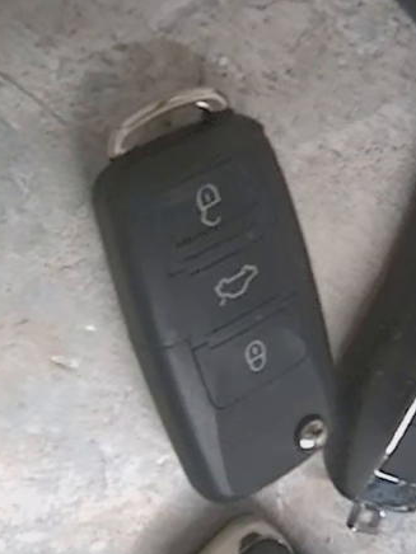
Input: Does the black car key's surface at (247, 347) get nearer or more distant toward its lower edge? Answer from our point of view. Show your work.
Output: Normal (right, down, forward): [0.42, 0.26, -0.87]
Result: more distant
